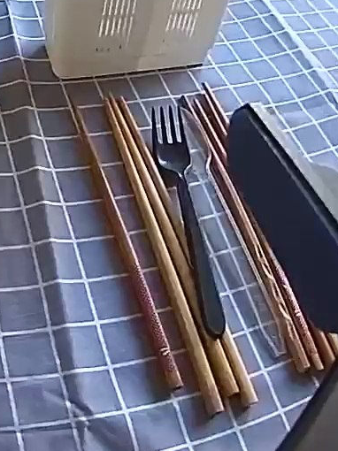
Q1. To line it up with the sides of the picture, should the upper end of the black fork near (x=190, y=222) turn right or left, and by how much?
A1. turn it 15° right

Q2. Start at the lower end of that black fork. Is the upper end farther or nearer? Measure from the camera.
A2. farther

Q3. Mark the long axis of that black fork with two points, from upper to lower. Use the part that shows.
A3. (x=157, y=107) and (x=218, y=337)

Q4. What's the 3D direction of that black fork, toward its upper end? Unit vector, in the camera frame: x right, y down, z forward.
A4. [-0.21, -0.83, 0.51]

